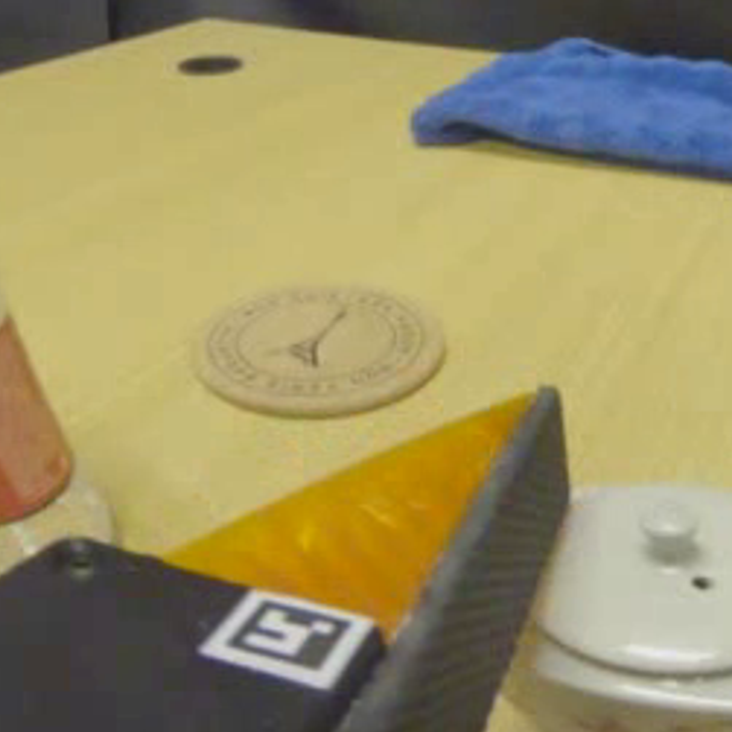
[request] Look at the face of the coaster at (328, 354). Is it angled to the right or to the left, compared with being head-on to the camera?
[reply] left
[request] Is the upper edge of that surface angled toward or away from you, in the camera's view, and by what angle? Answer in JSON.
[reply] {"direction": "away", "degrees": 57}
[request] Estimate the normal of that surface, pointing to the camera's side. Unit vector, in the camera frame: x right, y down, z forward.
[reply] x=-0.11, y=-0.82, z=-0.56
